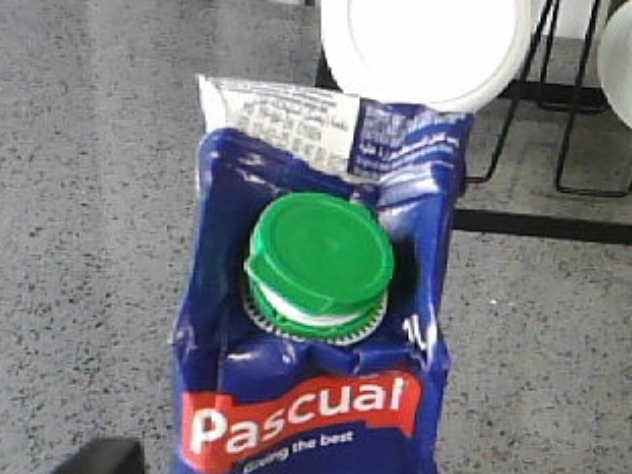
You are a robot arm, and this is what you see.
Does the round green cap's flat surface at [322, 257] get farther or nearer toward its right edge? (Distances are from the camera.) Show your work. Normal (right, down, forward): (0.30, -0.63, -0.72)
Result: Farther
